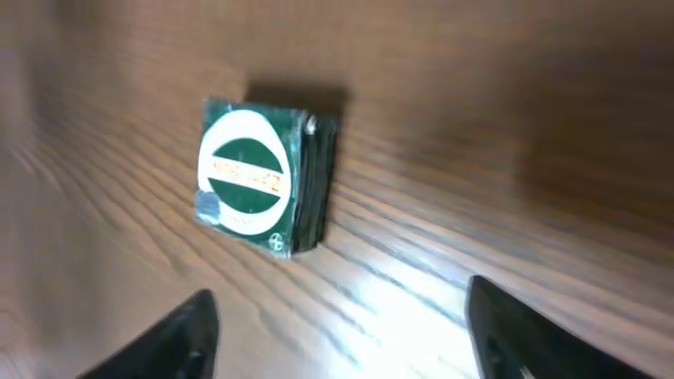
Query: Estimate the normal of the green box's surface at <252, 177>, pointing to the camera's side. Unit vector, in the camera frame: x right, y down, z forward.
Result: (-0.47, 0.11, -0.88)
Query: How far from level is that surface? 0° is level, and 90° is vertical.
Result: 2 degrees.
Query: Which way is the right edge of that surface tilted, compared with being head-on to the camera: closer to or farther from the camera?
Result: Closer.
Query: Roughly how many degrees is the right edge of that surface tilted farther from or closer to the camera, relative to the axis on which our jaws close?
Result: 28 degrees closer.
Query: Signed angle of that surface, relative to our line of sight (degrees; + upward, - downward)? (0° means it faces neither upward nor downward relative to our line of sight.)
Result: -6
